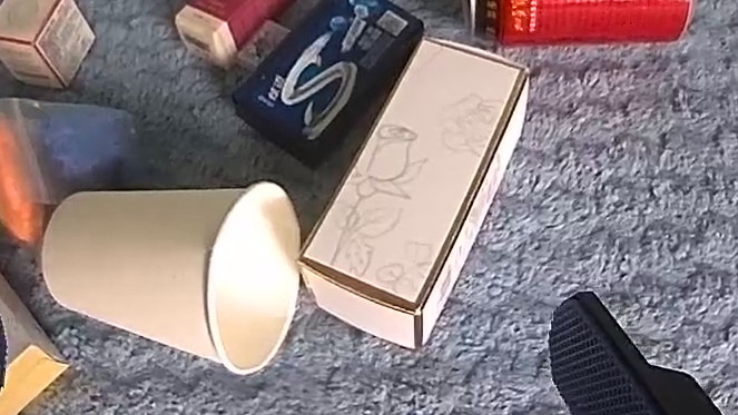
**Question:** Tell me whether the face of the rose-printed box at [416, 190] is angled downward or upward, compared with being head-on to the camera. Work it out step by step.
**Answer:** Normal (right, down, forward): x=-0.07, y=-0.45, z=-0.89
Result: Upward

